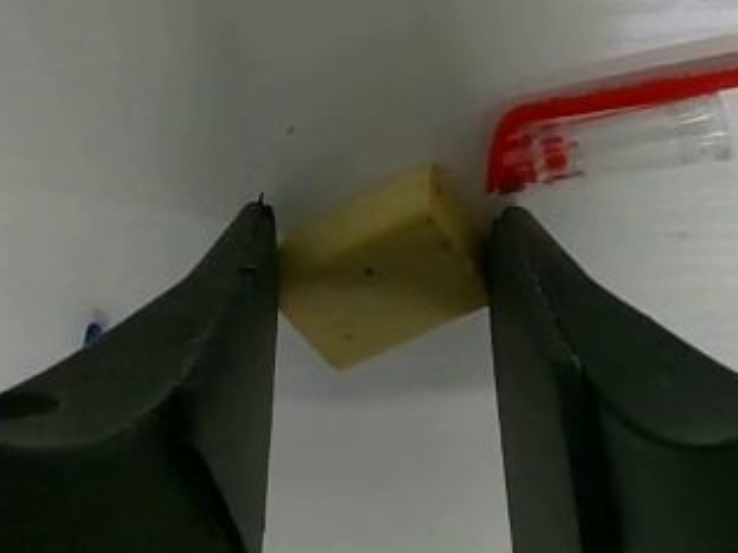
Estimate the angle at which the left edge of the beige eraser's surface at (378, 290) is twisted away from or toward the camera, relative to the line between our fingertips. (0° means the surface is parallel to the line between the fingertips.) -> 2° away.
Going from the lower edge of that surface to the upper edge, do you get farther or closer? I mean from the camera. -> Closer.
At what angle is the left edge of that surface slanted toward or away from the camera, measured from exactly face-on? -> 4° away.
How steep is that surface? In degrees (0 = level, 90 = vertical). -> 4°.
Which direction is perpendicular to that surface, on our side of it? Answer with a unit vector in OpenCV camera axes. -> (-0.06, 0.70, -0.71)
